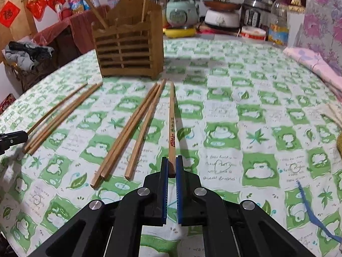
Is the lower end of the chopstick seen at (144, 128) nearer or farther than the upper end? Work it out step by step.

Ends: lower (125, 178); upper (164, 79)
Axis, upper to lower (right, down, forward): x=-0.15, y=0.69, z=-0.71
Result: Nearer.

